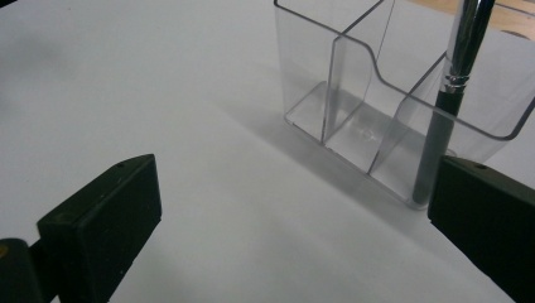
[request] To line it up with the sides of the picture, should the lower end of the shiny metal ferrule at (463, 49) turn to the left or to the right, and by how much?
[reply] Turn it 17° right
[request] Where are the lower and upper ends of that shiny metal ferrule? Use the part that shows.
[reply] (449, 92) and (478, 0)
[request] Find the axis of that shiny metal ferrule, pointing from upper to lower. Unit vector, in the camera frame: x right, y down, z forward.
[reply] [0.01, 0.88, 0.47]
